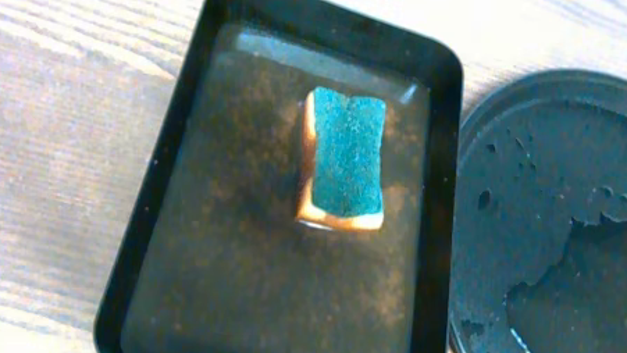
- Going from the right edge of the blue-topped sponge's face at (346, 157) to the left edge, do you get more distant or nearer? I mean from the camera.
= Nearer.
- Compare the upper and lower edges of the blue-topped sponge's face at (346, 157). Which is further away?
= The upper edge.
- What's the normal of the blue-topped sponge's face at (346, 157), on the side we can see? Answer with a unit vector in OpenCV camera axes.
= x=0.21, y=-0.42, z=-0.88
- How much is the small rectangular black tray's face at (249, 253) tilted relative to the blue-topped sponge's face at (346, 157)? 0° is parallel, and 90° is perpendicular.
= 3°.
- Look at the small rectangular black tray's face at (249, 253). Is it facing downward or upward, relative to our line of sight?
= Upward.
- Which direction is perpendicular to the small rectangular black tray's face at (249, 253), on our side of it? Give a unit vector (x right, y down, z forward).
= x=0.25, y=-0.44, z=-0.86
